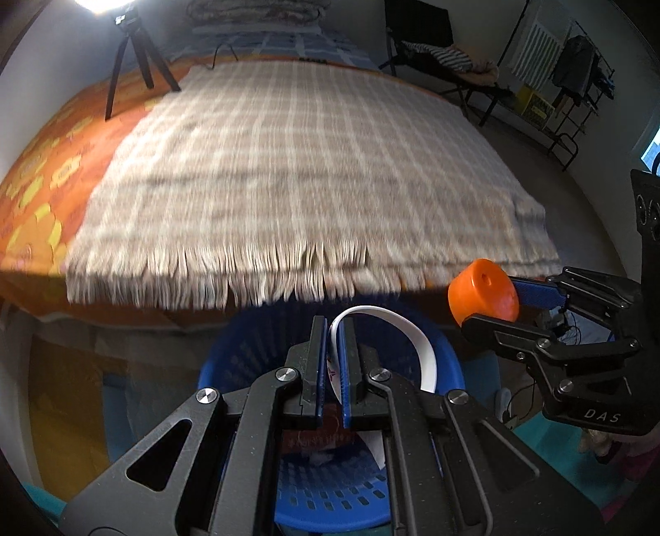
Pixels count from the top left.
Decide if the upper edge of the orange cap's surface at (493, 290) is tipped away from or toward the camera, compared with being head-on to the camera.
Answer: away from the camera
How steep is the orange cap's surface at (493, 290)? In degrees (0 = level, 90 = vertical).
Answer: 2°
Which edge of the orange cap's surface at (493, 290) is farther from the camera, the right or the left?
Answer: the right edge
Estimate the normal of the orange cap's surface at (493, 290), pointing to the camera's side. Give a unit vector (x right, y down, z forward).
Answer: [0.24, -0.49, -0.84]
